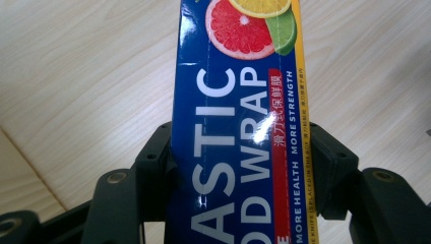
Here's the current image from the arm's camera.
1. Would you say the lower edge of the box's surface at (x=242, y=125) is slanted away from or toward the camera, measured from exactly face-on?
toward
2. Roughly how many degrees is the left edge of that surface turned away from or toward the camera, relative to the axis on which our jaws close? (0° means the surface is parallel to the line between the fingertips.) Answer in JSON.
{"direction": "none", "degrees": 0}
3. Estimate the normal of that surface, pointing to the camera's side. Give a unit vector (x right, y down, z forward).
[0.01, -0.25, -0.97]
